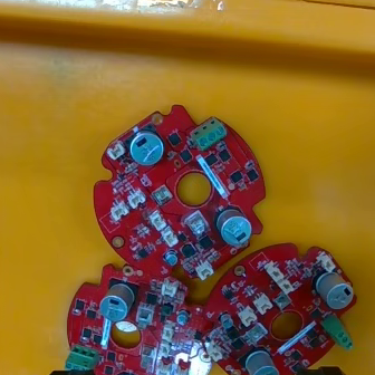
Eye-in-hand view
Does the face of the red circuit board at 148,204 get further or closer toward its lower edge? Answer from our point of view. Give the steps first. Normal (right, down, forward): x=0.12, y=0.20, z=-0.97
Result: further
